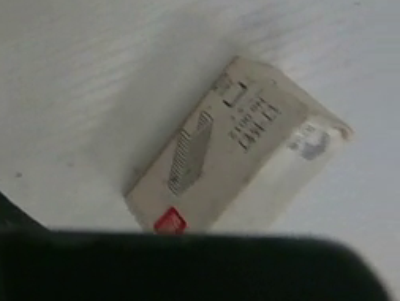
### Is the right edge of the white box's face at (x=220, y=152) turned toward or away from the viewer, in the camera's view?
Toward.

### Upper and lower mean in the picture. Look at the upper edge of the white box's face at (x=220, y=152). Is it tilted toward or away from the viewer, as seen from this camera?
Away.

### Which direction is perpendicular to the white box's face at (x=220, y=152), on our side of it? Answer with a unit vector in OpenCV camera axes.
[-0.62, -0.31, -0.72]

